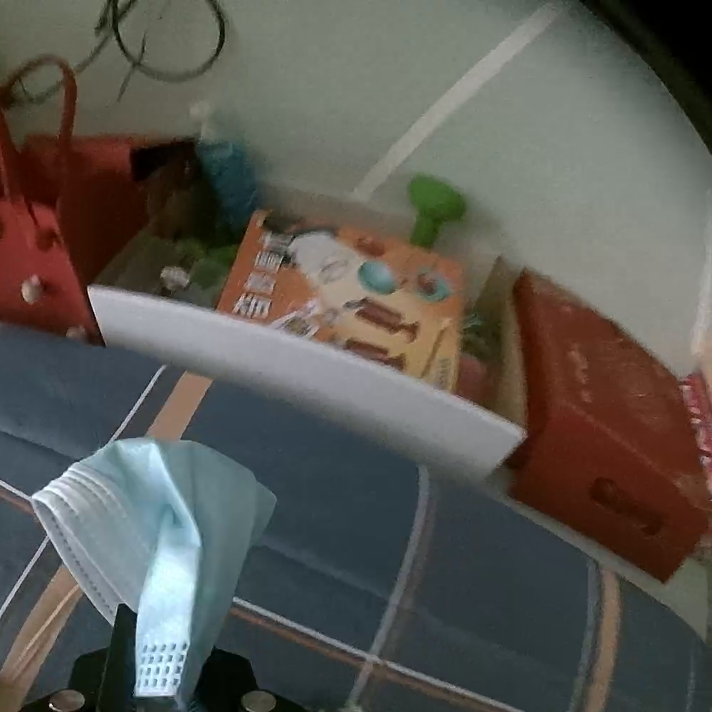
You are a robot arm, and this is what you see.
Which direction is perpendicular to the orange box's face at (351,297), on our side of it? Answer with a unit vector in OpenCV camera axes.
(0.15, -0.48, -0.86)
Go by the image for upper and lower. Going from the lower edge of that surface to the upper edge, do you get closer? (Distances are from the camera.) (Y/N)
N
